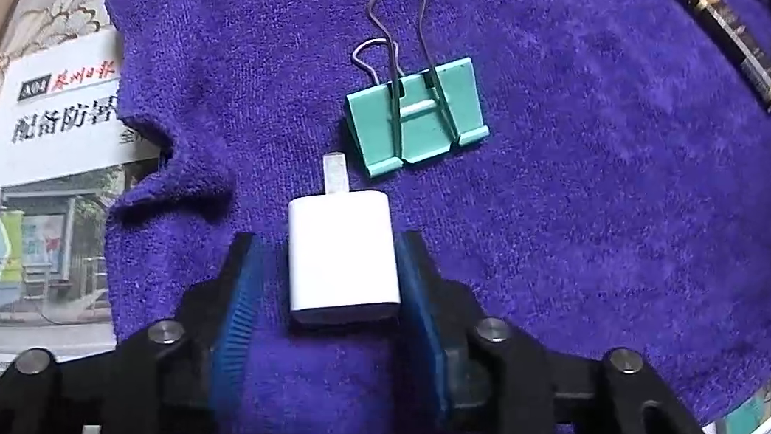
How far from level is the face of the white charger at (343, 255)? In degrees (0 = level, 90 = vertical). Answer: 5°
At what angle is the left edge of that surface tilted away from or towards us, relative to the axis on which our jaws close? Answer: 4° away from us
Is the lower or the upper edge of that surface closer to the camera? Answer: the lower edge
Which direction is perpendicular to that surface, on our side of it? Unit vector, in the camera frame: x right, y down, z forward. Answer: (0.06, -0.40, -0.91)
